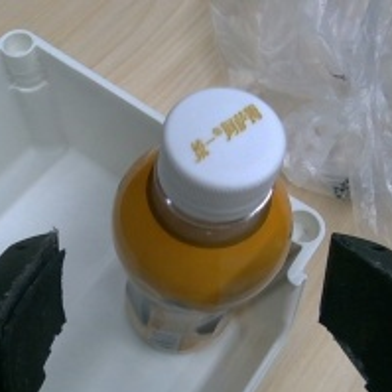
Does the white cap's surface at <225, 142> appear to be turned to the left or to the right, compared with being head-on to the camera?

to the right

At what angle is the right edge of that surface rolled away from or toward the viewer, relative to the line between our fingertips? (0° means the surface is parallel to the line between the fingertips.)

away from the viewer by 2°

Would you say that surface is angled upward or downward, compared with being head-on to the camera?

upward

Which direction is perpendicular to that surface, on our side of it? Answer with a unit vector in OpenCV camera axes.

[0.12, -0.44, -0.89]

